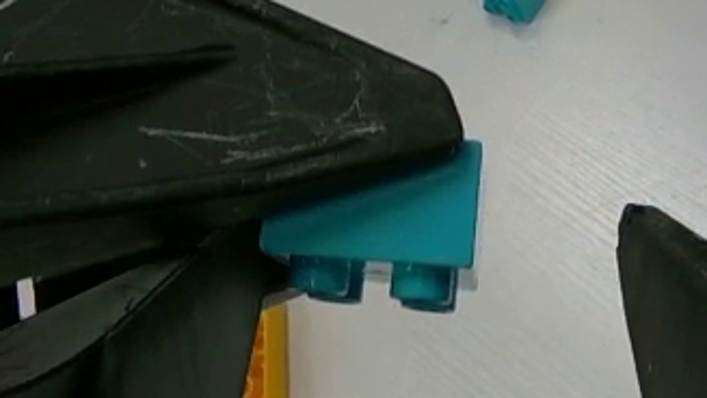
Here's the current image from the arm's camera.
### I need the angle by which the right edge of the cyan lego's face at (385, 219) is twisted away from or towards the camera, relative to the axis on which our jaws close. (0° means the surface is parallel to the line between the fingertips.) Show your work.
Normal (right, down, forward): (-0.12, -0.17, -0.98)
Line between the fingertips: (0.99, 0.00, -0.12)
Result: 0°

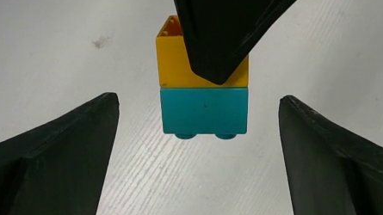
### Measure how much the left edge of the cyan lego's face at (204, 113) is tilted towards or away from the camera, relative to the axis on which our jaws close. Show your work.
Normal (right, down, forward): (-0.11, 0.46, -0.88)
Line between the fingertips: (1.00, 0.01, -0.05)
Result: 3° away

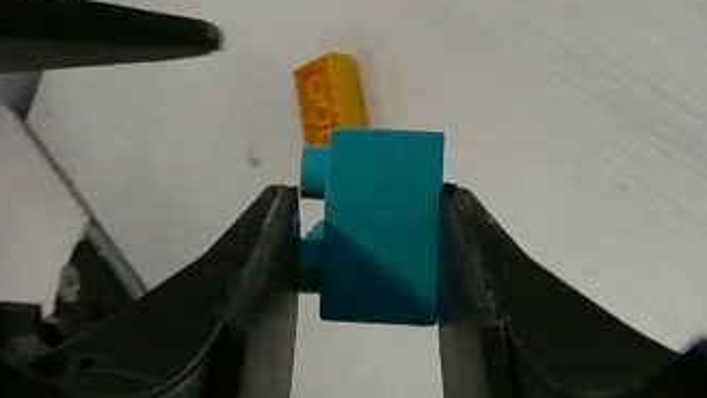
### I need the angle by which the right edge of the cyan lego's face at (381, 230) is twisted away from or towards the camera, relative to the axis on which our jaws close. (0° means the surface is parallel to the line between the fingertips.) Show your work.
Normal (right, down, forward): (-0.01, -0.02, -1.00)
Line between the fingertips: (1.00, 0.00, -0.03)
Result: 2° away

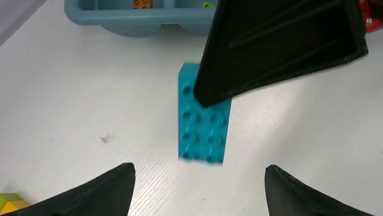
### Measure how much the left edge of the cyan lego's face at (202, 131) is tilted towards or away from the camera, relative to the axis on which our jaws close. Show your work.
Normal (right, down, forward): (-0.15, 0.33, -0.93)
Line between the fingertips: (1.00, 0.00, -0.06)
Result: 5° away

